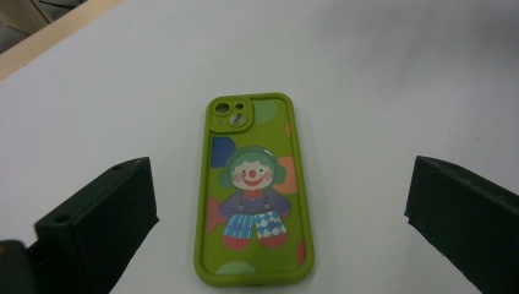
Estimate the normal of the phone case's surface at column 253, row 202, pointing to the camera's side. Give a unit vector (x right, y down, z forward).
(-0.07, -0.54, -0.84)

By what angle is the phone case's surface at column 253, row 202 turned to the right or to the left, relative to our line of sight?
6° left

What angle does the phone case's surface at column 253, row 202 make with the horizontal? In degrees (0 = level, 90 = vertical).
1°

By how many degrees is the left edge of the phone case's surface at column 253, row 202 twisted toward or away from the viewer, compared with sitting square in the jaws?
4° away

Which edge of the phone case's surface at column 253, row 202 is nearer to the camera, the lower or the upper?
lower

